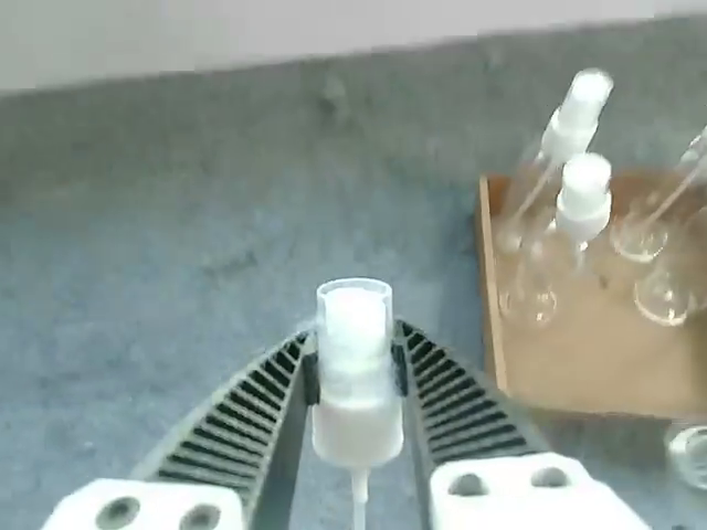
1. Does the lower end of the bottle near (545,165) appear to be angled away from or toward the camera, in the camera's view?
Away
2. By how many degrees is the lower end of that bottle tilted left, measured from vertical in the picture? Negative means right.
33
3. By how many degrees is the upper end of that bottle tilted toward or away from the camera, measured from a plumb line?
Toward by 6 degrees
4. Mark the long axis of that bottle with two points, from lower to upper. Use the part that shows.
(492,247) and (605,72)
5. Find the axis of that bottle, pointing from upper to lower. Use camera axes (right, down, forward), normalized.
(0.04, 0.31, 0.95)
